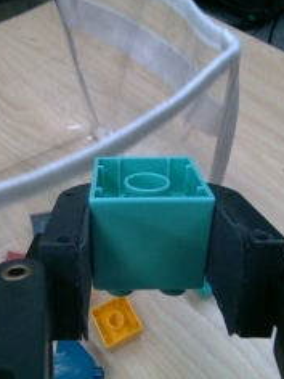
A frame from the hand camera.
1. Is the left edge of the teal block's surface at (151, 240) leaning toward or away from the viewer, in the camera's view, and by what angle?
6 deg toward.
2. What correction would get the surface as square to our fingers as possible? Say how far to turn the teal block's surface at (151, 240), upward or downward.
Turn it 2 deg up.
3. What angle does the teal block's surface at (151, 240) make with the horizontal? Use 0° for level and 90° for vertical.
56 deg.
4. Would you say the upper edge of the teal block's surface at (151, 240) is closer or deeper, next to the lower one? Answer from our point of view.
Closer.
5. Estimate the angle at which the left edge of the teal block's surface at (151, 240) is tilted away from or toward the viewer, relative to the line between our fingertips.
0 deg.
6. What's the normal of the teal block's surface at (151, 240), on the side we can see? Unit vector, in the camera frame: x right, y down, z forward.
x=0.07, y=0.34, z=-0.94
